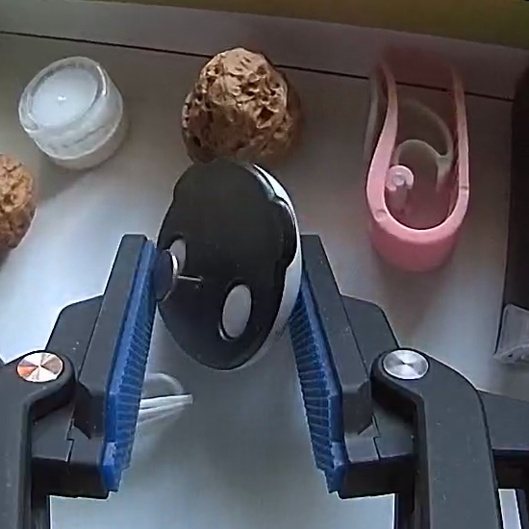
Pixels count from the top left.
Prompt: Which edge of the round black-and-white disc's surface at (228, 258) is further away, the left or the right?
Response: the left edge

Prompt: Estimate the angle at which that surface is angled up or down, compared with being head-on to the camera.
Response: up by 6 deg

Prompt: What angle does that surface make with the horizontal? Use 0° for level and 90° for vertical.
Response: 36 deg

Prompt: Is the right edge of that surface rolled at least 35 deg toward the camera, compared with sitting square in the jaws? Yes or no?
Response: yes

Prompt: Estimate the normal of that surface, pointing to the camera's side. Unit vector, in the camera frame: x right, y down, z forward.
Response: (-0.66, -0.06, -0.75)

